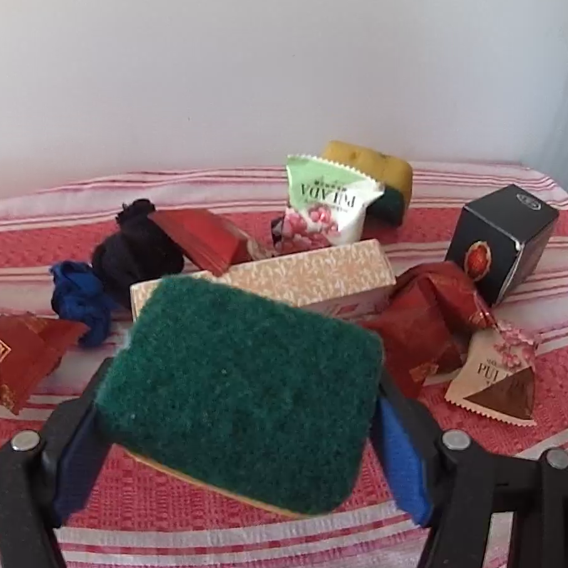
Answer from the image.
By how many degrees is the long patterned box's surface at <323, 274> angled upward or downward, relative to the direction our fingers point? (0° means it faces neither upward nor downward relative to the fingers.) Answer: 42 degrees up
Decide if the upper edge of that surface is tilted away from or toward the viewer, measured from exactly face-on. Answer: away
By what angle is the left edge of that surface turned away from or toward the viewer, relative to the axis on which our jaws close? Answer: 4 degrees toward
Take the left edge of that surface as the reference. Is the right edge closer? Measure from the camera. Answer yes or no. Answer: no
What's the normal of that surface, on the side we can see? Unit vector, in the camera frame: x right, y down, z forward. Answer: (0.19, -0.40, -0.90)
